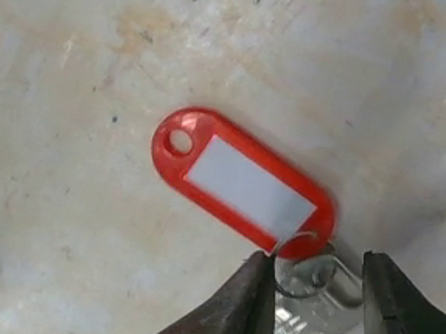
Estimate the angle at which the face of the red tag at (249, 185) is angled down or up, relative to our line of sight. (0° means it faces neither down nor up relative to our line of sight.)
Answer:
down by 23 deg
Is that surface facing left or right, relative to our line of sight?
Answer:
left
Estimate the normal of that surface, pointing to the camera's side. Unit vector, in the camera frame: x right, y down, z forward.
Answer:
x=-0.20, y=0.35, z=-0.91
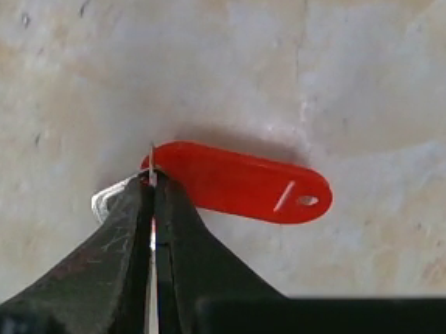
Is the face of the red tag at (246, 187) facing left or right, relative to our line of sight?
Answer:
right
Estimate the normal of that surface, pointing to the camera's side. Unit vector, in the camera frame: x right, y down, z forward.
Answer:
x=0.11, y=0.37, z=-0.92
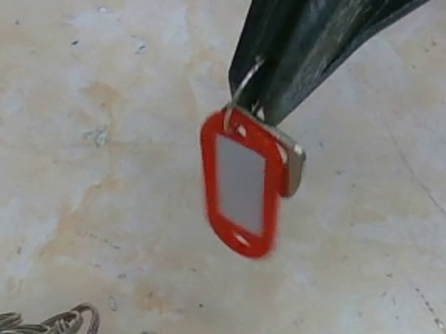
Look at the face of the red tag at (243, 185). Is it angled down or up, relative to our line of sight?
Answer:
down
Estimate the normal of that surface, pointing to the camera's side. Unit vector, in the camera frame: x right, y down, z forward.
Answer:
x=-0.42, y=0.49, z=-0.77
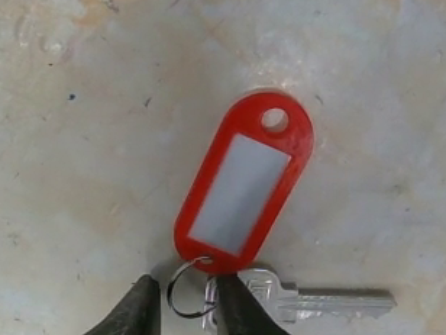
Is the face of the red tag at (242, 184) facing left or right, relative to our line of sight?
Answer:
right
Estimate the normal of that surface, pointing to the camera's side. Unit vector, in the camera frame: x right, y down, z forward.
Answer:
x=0.11, y=0.40, z=-0.91
